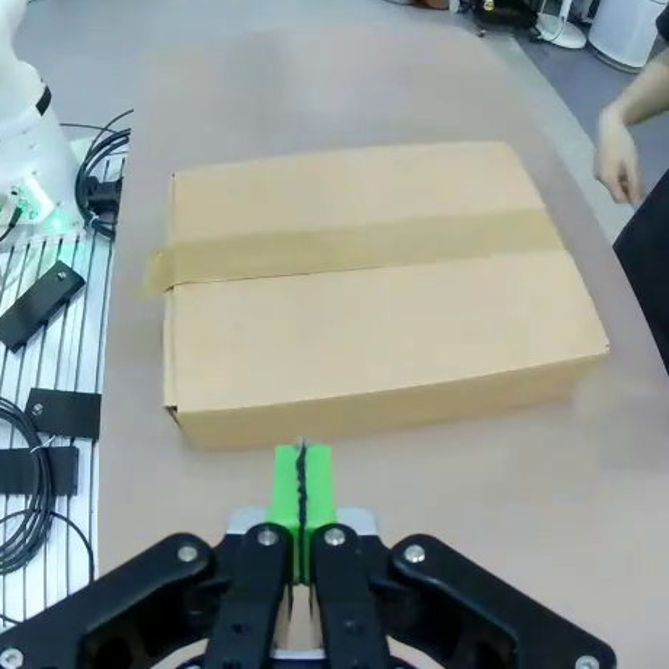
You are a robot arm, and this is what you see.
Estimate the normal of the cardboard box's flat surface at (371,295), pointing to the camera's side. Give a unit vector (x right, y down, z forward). (0.05, -0.50, -0.87)
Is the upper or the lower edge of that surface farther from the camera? upper
